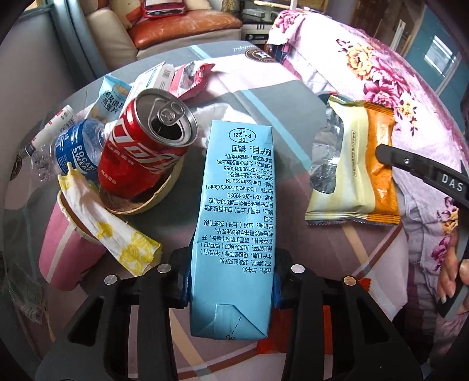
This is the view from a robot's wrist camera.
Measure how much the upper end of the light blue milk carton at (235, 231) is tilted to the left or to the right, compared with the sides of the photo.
3° right

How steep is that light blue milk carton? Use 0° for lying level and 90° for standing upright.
5°

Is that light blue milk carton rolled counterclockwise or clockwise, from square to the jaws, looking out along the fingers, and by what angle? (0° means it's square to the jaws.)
4° CW

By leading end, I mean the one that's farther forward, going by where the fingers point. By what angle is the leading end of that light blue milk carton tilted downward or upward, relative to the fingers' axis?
57° up

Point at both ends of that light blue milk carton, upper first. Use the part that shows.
(240, 121) and (228, 340)

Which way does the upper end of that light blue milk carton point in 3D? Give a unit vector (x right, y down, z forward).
[0.05, -0.95, 0.30]

